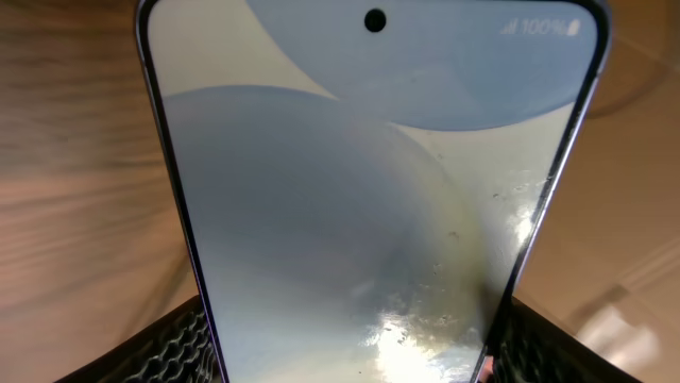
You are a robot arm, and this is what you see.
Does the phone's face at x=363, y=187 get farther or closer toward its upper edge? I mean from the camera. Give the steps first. Normal (right, down, forward): x=-0.02, y=0.47, z=-0.88
Result: closer
